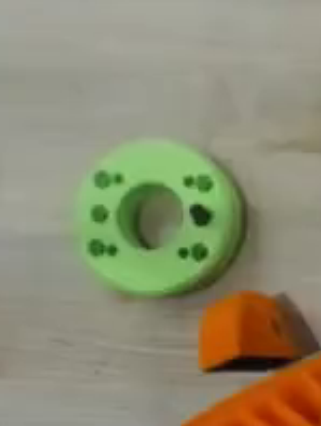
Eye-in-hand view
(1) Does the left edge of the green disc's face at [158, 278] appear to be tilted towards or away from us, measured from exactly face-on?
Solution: away
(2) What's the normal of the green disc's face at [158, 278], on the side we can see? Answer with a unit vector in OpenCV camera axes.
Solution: x=-0.44, y=-0.19, z=-0.88
